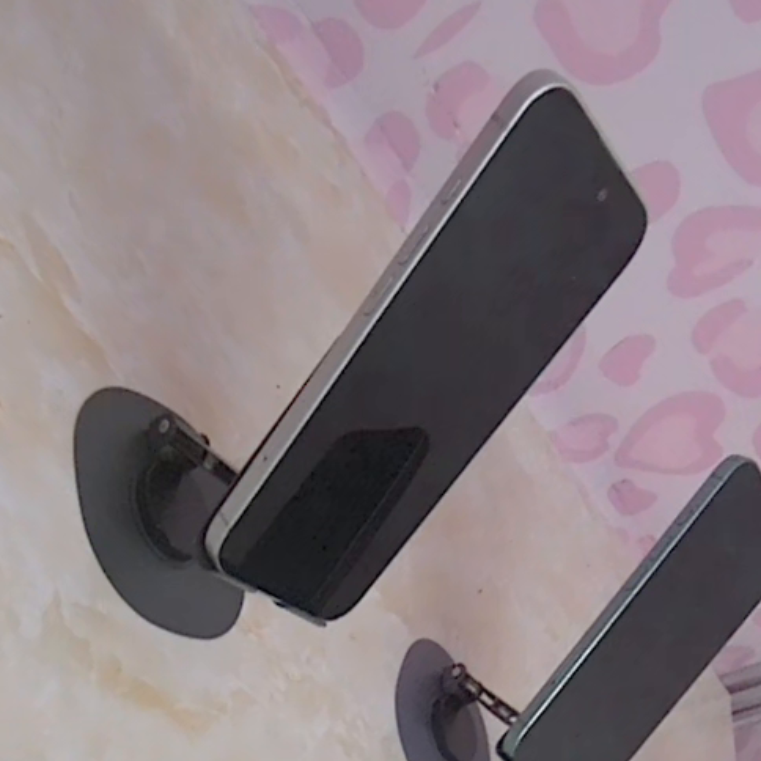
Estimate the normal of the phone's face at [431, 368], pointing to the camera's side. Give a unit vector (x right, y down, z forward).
x=0.50, y=0.49, z=-0.71
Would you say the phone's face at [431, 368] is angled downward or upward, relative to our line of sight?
Down
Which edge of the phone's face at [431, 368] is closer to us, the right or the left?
Left
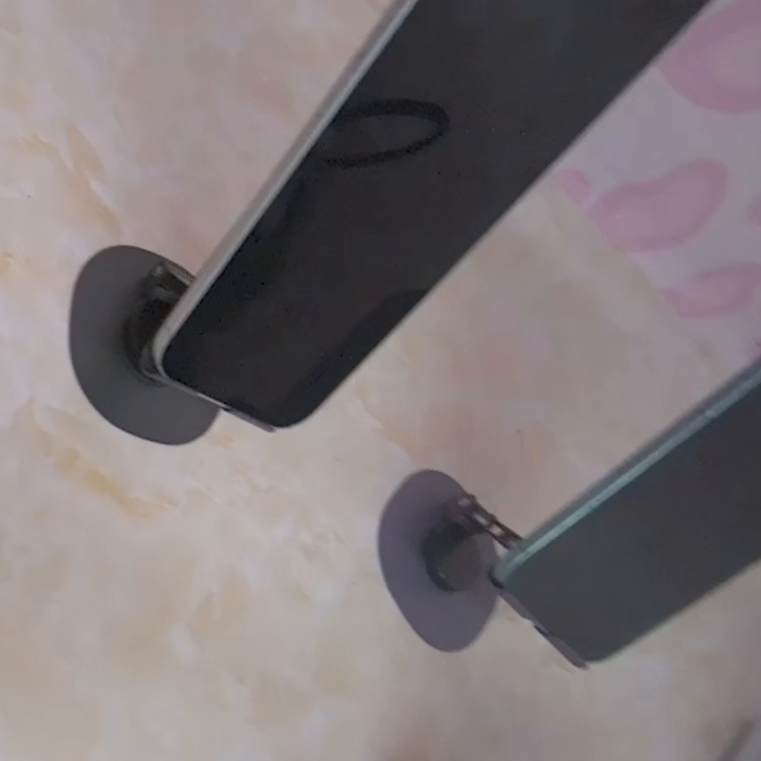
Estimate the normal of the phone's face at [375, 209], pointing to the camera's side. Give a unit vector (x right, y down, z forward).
x=0.39, y=0.56, z=-0.73
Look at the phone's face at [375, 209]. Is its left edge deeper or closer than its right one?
Closer
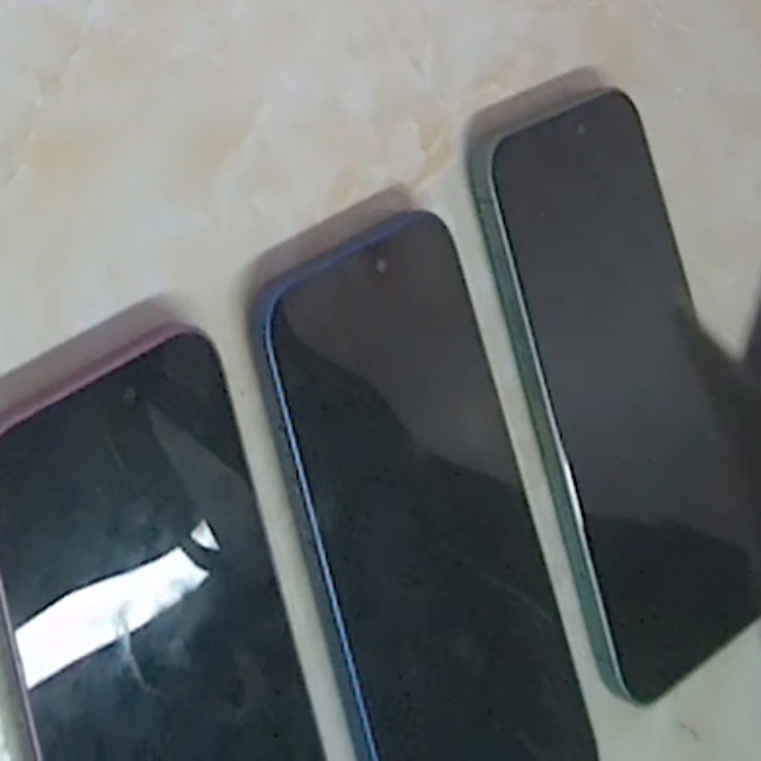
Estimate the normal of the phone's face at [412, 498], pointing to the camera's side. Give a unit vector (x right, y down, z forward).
x=0.61, y=0.10, z=-0.78
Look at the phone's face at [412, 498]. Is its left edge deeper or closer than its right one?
Closer
